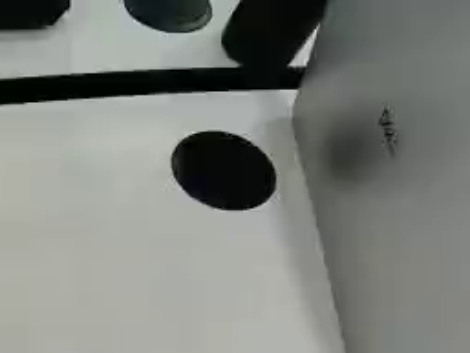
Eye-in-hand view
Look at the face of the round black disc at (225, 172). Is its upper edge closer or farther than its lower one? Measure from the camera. farther
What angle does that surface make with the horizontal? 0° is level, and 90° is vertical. 1 degree
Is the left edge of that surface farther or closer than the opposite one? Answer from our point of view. closer
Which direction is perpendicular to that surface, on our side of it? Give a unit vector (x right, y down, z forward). x=0.46, y=-0.67, z=-0.58
